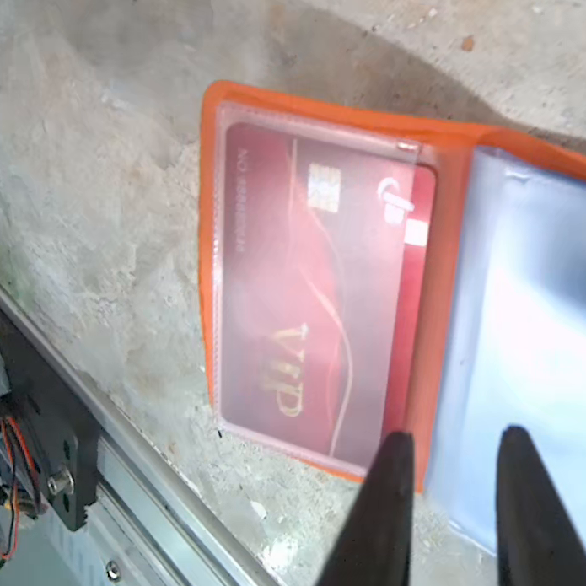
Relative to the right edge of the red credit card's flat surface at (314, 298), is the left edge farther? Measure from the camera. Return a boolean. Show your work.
Normal (right, down, forward): [-0.44, 0.47, -0.77]
Result: true

